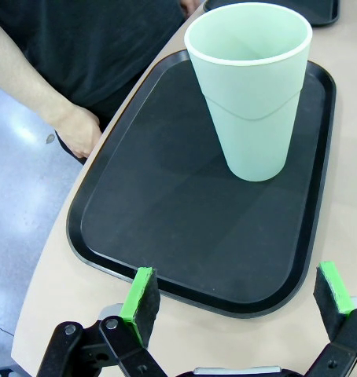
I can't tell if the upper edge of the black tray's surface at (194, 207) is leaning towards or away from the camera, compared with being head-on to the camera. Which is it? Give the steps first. Normal (right, down, forward): [-0.26, -0.46, -0.85]
Result: Away.
